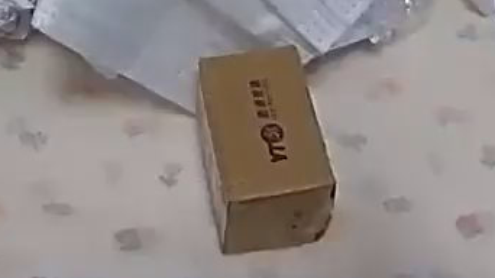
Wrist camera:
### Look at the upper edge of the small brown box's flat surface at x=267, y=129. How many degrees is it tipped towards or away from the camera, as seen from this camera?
away by 32°

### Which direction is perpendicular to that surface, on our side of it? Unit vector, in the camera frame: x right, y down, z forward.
[0.00, -0.52, -0.85]

